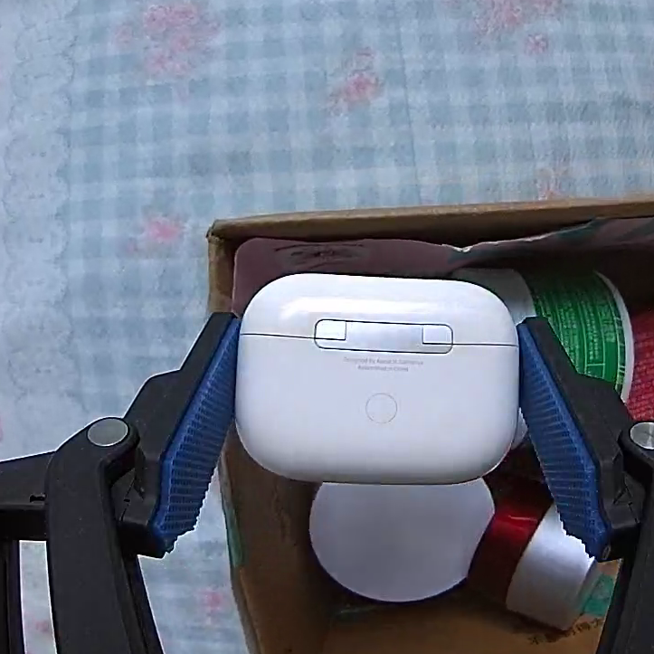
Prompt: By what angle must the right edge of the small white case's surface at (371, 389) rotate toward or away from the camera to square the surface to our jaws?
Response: Turn it away from the camera by 3 degrees

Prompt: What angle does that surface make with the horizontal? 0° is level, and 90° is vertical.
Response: 10 degrees

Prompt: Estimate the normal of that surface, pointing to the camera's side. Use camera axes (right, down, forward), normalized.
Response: [-0.14, -0.07, -0.99]

